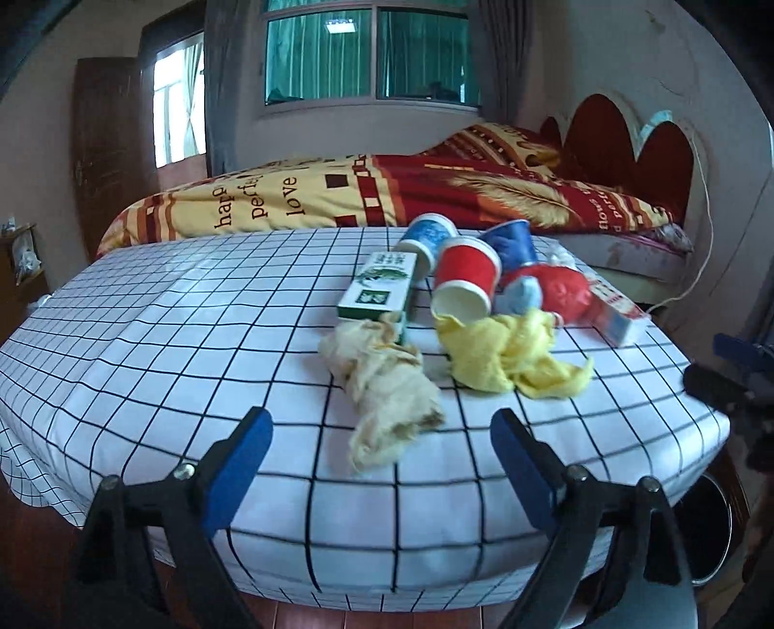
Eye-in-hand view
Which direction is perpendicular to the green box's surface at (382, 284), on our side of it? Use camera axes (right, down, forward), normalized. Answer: (-0.03, -0.84, -0.54)
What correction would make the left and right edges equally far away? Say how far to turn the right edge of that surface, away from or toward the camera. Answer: Turn it 5 deg away from the camera
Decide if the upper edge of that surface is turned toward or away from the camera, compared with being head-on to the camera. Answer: Away from the camera
